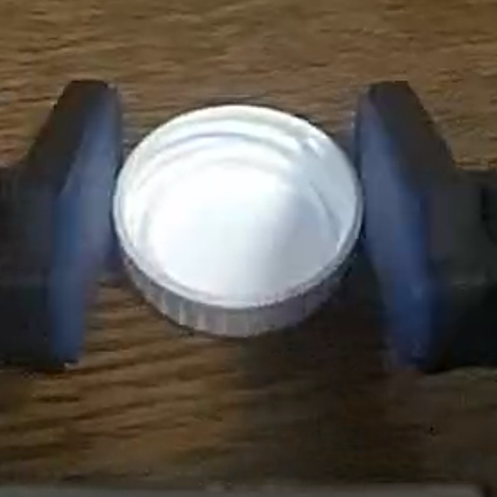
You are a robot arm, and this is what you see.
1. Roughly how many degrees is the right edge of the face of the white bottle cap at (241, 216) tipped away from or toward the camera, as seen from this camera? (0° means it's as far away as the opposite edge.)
Away from the camera by 6 degrees.
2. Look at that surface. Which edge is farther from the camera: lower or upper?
The upper edge.
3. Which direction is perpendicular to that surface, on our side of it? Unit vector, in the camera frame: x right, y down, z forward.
x=0.09, y=-0.52, z=-0.85
